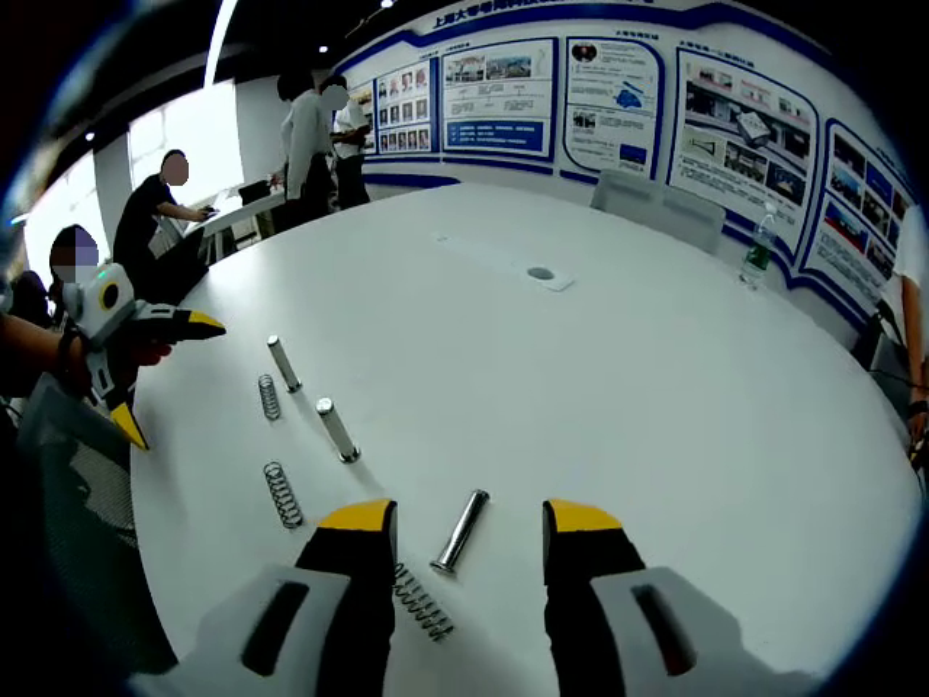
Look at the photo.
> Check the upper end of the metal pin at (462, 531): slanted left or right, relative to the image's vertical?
right
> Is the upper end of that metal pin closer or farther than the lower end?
farther
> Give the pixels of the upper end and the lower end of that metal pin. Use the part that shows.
(481, 489) and (441, 571)
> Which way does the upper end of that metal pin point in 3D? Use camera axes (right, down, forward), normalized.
(0.40, -0.50, 0.77)
